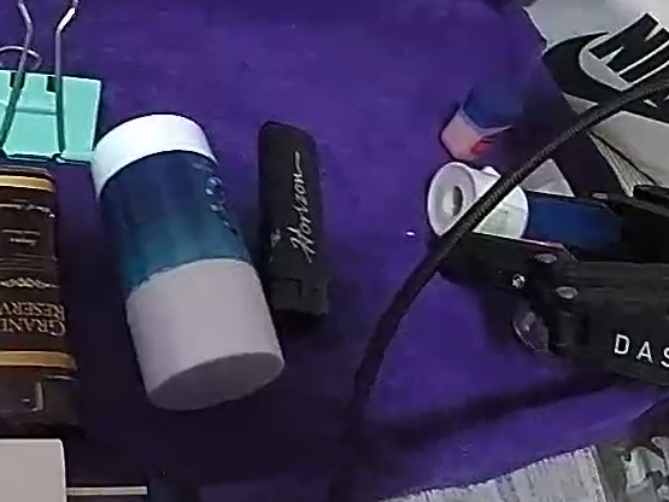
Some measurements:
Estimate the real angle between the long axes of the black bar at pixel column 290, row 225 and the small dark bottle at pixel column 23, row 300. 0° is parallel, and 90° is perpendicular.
15 degrees.
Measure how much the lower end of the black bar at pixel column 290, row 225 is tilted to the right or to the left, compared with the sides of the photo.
To the right by 3 degrees.
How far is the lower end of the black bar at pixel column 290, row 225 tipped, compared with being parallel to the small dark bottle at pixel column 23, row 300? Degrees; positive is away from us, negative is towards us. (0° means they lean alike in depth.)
-9
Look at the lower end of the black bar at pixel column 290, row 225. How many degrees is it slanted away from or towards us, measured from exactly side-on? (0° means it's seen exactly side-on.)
Towards us by 40 degrees.
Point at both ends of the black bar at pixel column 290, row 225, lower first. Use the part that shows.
column 294, row 330 and column 283, row 121
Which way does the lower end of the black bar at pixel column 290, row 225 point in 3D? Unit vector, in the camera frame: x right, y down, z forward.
(0.06, 0.79, -0.61)
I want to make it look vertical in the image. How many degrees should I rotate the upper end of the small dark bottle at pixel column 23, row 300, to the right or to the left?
Turn it to the right by 5 degrees.
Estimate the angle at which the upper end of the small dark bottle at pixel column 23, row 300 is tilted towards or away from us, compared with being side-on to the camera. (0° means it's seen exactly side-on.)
Away from us by 30 degrees.
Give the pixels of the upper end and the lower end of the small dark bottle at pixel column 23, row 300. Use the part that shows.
column 10, row 163 and column 36, row 437
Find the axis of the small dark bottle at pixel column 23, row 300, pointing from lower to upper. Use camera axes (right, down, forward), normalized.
(-0.29, -0.84, 0.46)
